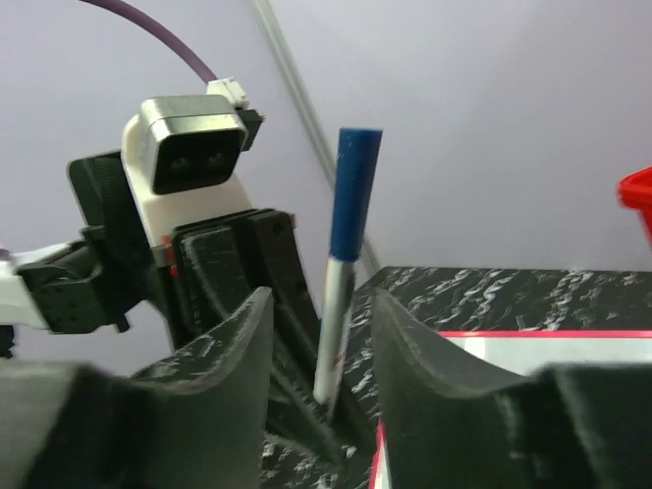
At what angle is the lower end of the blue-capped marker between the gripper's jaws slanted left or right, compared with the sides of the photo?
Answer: 8 degrees left
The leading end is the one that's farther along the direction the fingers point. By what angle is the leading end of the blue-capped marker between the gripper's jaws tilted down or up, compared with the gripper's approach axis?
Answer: 71 degrees up
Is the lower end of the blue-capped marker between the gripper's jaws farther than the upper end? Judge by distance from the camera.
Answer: yes
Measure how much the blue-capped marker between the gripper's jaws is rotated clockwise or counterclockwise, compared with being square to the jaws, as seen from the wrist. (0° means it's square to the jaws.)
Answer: 7 degrees clockwise
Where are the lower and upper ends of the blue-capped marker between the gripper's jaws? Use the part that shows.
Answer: <322, 414> and <362, 127>
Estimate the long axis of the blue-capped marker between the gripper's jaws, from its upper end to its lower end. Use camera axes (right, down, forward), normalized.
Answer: x=-0.10, y=0.86, z=0.51
